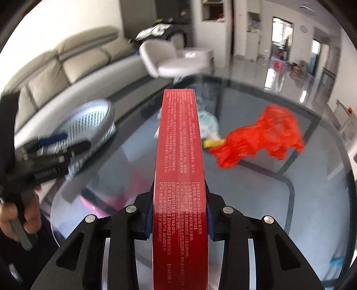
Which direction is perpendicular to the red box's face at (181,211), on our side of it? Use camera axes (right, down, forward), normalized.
[0.00, -0.57, -0.82]
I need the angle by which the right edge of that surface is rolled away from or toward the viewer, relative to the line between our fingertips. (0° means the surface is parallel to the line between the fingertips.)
0 degrees
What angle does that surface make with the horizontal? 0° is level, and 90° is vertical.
10 degrees
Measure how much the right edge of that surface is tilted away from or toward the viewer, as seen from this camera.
1 degree away from the viewer
